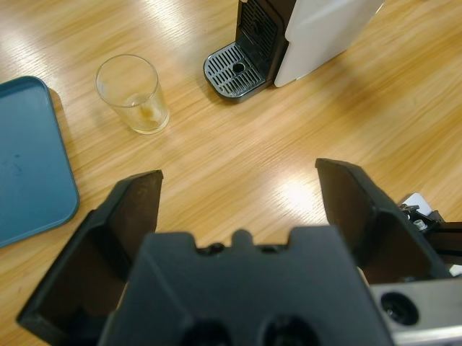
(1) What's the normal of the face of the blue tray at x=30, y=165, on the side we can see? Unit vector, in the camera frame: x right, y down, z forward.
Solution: x=0.07, y=-0.23, z=-0.97
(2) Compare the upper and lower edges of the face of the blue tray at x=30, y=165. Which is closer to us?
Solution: lower
